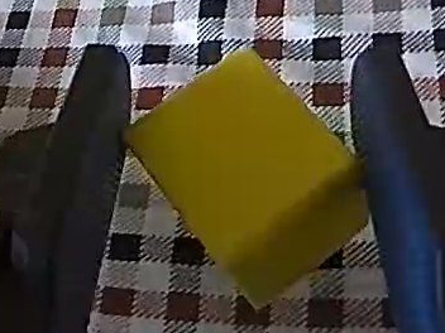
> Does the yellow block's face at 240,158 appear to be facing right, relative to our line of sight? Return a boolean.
False
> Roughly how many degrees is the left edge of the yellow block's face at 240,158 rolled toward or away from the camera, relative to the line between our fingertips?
Away from the camera by 11 degrees
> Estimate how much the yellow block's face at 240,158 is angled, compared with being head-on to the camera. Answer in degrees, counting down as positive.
-22
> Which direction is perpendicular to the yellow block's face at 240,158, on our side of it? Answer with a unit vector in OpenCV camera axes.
x=-0.20, y=-0.36, z=-0.91
